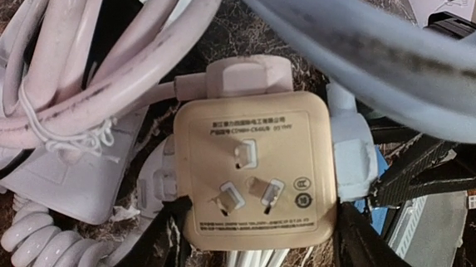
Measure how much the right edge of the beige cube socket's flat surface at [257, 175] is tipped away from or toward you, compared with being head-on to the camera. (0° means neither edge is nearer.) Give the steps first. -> Normal (right, down, forward): x=-0.16, y=-0.02, z=-0.99
Result: Toward me by 5°.
